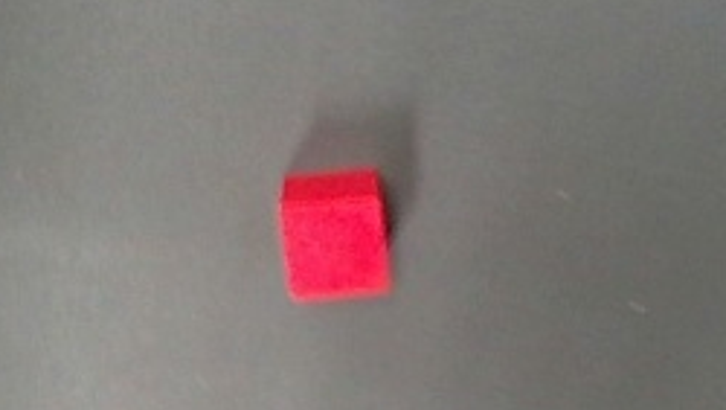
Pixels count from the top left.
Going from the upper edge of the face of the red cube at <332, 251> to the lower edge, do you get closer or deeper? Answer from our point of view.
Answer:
deeper
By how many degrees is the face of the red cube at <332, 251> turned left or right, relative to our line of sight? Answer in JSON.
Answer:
{"direction": "none", "degrees": 0}
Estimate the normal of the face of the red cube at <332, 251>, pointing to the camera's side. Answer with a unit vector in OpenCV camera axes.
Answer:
x=0.03, y=0.30, z=-0.95
